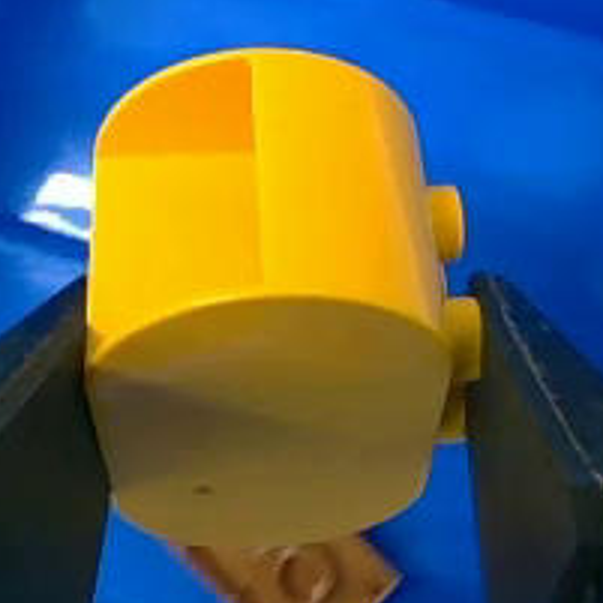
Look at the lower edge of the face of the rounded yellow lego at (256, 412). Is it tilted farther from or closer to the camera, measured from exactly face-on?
Farther from the camera.
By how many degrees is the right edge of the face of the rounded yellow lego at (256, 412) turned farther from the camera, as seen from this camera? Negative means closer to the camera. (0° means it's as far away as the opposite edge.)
4
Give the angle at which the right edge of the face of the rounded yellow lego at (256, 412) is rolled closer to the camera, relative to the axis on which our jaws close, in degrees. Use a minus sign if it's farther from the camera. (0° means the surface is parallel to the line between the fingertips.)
-5
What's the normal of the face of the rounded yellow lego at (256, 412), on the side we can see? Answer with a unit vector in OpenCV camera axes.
[0.06, 0.80, -0.60]
